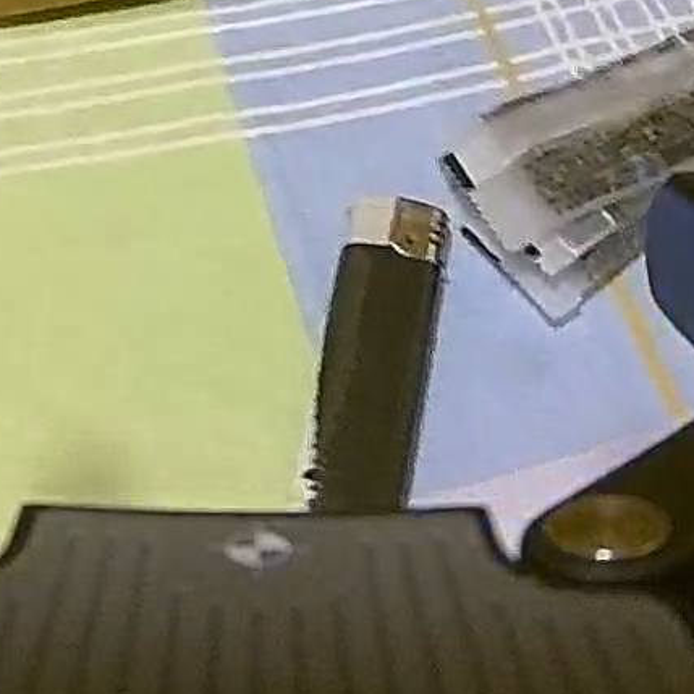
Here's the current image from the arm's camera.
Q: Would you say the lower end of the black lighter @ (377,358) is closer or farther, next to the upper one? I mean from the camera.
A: Closer
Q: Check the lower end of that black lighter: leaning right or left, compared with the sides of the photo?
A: Left
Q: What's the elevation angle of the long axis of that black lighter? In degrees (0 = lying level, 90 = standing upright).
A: 2°
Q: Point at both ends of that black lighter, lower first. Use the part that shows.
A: (349,518) and (402,197)
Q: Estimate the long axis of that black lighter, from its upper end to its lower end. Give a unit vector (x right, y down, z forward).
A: [-0.15, 0.88, -0.44]
